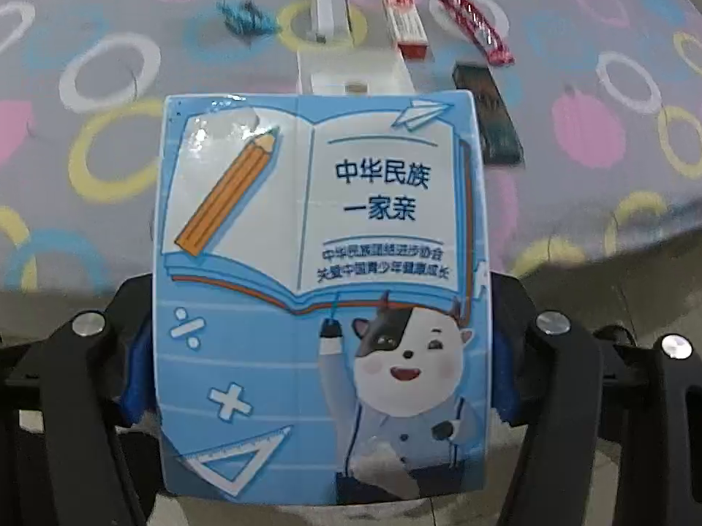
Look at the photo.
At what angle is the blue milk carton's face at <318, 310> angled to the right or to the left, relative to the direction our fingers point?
Left by 2°

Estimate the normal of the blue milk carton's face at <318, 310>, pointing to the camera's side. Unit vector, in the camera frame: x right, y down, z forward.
x=0.06, y=-0.02, z=-1.00

